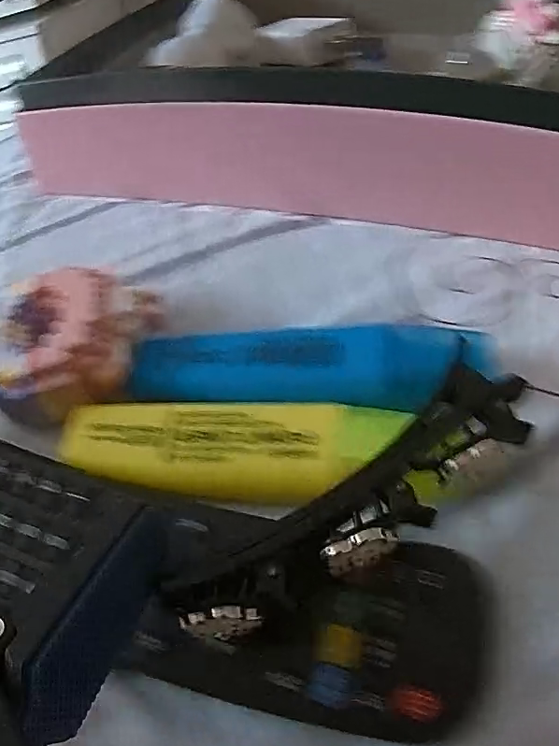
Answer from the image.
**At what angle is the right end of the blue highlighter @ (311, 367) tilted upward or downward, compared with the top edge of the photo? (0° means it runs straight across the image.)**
1° up

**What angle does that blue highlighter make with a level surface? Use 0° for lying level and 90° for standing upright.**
3°

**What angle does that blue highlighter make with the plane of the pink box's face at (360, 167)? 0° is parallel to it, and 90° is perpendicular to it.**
13°

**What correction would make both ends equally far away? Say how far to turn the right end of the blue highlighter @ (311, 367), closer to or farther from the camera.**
turn it 12° farther from the camera

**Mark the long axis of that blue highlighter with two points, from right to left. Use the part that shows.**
(496, 361) and (126, 371)

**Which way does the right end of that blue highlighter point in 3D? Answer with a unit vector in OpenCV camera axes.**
(0.97, -0.02, -0.24)

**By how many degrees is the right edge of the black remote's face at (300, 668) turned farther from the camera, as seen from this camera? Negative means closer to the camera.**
-5

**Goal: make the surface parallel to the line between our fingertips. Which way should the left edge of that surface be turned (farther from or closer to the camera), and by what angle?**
turn it 4° farther from the camera

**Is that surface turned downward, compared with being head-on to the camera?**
no

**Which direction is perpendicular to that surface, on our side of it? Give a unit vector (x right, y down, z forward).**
(-0.09, -0.62, -0.78)

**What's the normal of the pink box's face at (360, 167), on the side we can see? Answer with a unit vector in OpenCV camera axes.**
(-0.35, 0.73, -0.59)

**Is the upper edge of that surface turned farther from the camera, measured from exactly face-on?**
no

